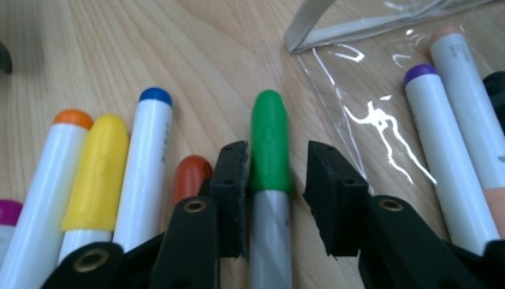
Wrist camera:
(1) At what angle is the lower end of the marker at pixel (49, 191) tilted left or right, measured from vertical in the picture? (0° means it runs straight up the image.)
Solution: 16° left
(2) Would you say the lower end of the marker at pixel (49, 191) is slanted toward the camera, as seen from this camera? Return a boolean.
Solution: true
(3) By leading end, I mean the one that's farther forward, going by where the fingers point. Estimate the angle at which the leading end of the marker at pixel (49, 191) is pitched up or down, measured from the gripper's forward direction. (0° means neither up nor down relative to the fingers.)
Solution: 49° up
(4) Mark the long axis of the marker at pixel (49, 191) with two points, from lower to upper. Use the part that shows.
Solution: (21, 288) and (72, 109)
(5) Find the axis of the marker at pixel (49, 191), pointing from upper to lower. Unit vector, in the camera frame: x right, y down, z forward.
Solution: (0.03, 0.92, -0.39)
